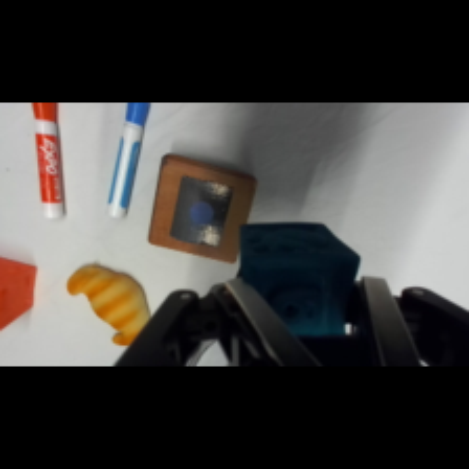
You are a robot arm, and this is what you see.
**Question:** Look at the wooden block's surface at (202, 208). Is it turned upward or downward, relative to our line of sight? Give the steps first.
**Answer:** Normal (right, down, forward): [0.00, 0.28, -0.96]
Result: Downward

